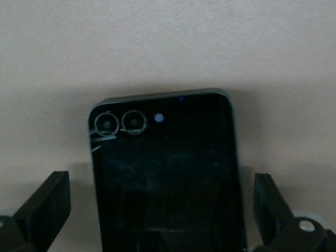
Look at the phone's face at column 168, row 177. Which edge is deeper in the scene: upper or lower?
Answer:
Lower.
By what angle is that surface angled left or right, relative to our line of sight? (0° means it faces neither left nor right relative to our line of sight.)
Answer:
Left by 3°.
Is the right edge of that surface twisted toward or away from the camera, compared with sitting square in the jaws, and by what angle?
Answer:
0°.
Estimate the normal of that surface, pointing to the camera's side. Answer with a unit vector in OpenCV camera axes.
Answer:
[-0.05, 0.22, -0.98]
